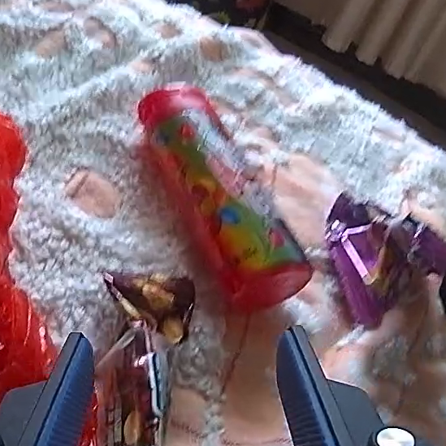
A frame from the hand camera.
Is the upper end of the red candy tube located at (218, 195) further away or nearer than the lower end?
Further away
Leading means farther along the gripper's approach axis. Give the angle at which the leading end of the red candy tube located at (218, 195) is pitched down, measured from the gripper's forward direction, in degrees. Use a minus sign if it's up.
-40
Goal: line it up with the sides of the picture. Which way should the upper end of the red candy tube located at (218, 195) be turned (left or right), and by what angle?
Turn it 30 deg right
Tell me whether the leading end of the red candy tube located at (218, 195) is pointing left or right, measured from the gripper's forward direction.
Left
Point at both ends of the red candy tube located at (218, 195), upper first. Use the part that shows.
(156, 88) and (279, 302)
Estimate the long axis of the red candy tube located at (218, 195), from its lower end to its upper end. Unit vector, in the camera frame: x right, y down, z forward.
(-0.42, -0.76, 0.50)
